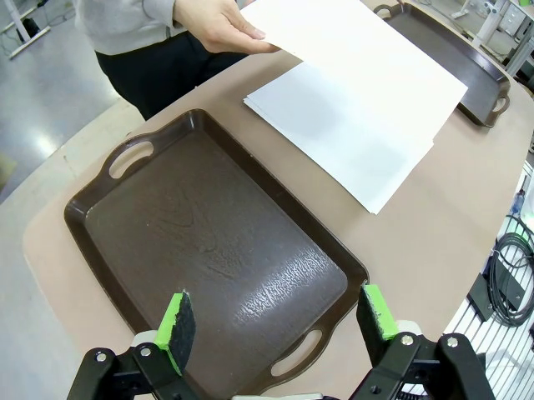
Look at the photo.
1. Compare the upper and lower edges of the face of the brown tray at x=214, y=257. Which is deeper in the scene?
Upper
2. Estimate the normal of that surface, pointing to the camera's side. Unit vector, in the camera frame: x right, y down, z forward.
x=0.05, y=-0.38, z=-0.92
